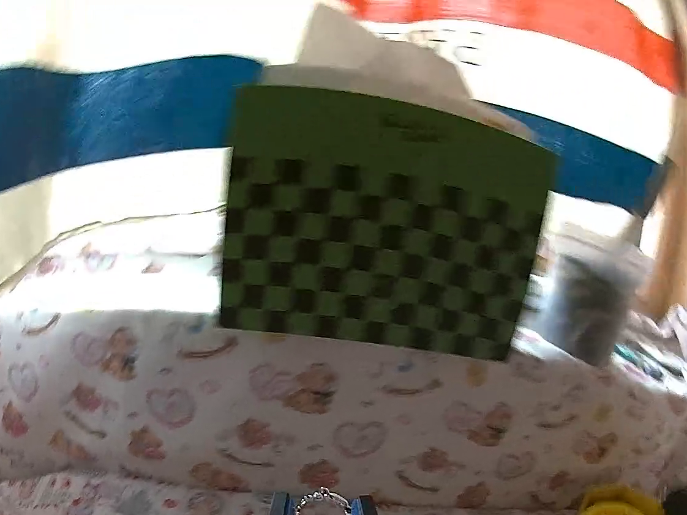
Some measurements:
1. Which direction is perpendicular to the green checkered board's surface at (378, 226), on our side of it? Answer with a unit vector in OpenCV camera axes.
[0.07, 0.18, -0.98]
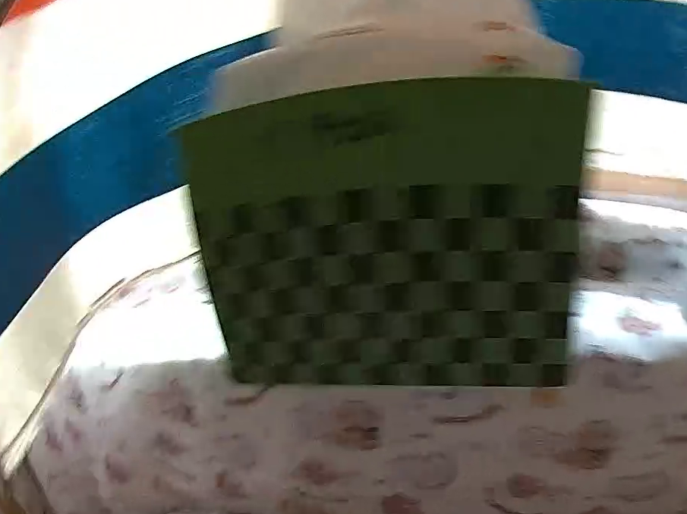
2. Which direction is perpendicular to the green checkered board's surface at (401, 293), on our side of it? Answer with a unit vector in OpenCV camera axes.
[-0.32, 0.40, -0.86]
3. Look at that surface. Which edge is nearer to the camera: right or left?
right
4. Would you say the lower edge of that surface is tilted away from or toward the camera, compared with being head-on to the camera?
away
